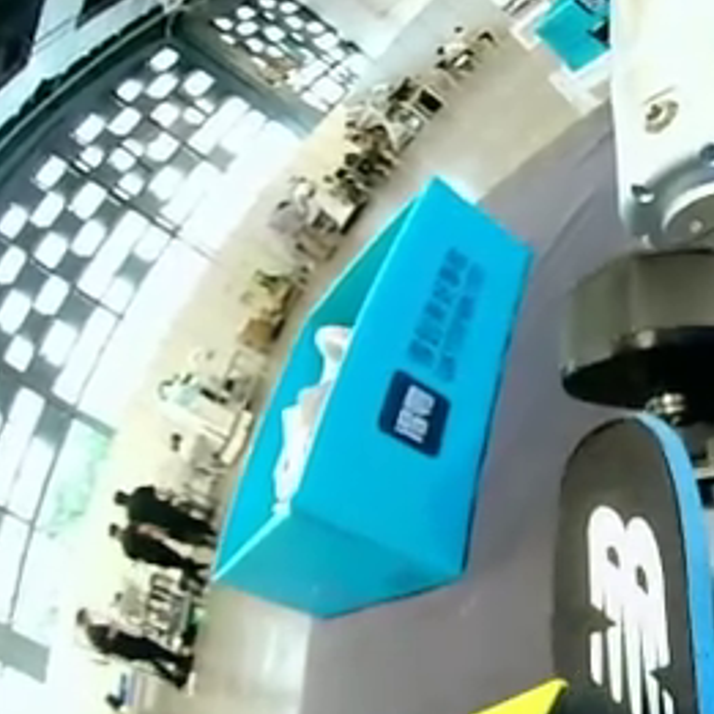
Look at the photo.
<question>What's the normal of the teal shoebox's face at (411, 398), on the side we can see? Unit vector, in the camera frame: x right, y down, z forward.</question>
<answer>(0.43, -0.43, -0.79)</answer>
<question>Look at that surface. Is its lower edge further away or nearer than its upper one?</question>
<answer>nearer</answer>
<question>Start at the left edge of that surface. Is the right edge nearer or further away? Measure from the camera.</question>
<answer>further away</answer>
